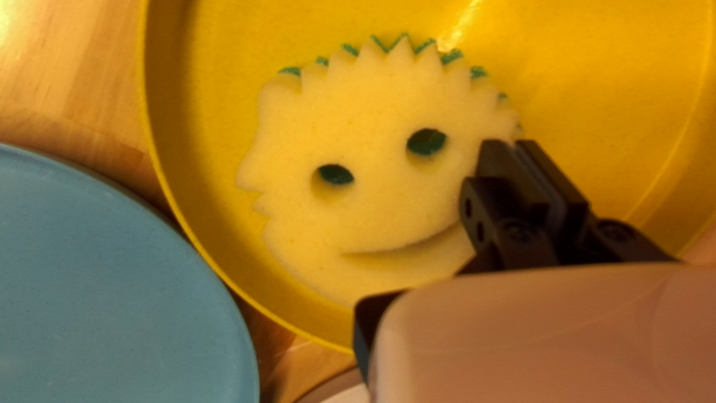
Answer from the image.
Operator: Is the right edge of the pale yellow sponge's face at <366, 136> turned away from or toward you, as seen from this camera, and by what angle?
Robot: away by 2°
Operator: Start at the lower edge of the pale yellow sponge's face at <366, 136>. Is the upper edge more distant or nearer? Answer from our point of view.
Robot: nearer
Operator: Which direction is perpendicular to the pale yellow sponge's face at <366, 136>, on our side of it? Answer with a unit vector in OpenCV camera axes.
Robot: x=0.02, y=0.38, z=-0.93
